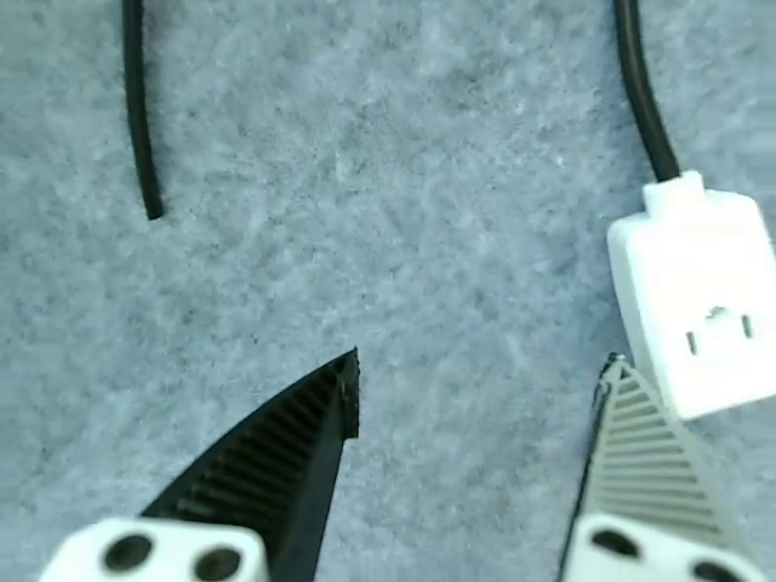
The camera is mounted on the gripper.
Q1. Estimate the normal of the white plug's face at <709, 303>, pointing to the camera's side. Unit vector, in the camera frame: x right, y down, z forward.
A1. [-0.12, 0.14, -0.98]

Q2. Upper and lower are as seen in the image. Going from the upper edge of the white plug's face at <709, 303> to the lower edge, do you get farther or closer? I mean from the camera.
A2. Farther.

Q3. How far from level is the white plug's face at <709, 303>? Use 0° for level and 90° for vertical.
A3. 19 degrees.

